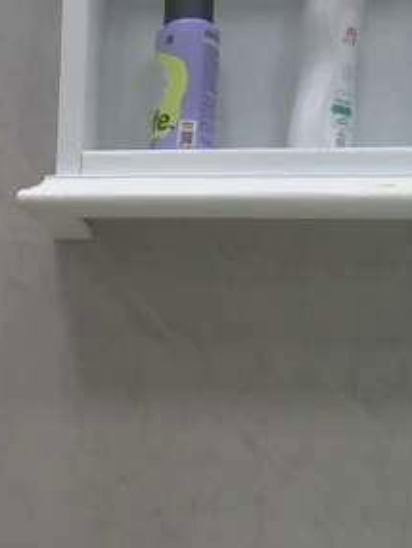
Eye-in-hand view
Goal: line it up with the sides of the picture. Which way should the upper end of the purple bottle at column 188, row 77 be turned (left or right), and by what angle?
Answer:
turn it 4° left
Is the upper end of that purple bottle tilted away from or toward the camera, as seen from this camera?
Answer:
away
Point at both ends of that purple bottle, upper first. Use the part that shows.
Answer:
column 194, row 0 and column 183, row 148
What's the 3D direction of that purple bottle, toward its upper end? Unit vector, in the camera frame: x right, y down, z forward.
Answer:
(0.05, -0.98, 0.16)
